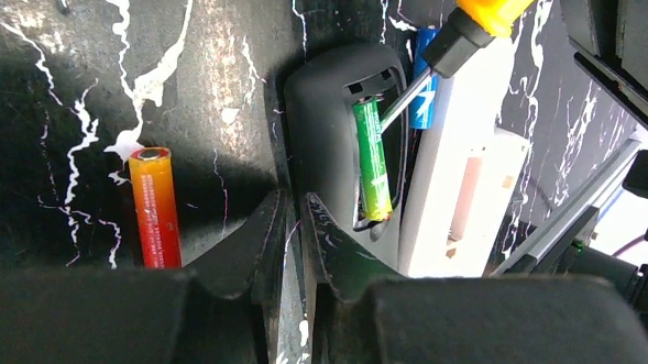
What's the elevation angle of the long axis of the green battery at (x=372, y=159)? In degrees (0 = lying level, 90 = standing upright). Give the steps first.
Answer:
Ends: lower (x=379, y=220); upper (x=364, y=98)
Axis, upper to lower (right, down, forward): (0.14, 0.90, 0.41)
Up: (0.70, 0.33, -0.63)
Result: 8 degrees
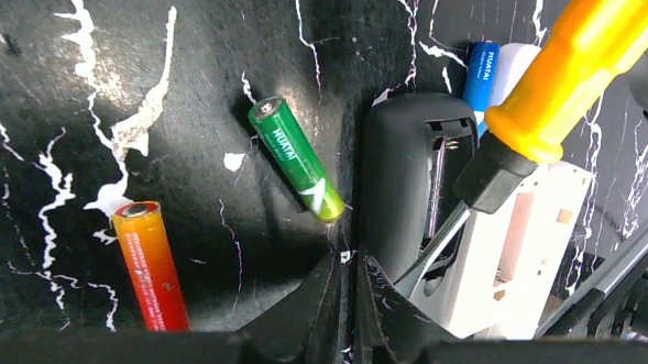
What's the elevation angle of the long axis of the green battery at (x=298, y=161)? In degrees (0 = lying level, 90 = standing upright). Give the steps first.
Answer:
Ends: lower (x=335, y=219); upper (x=260, y=100)
Axis, upper to lower (right, down, forward): (0.44, 0.71, 0.55)
Up: (0.59, 0.25, -0.76)
Result: 1 degree
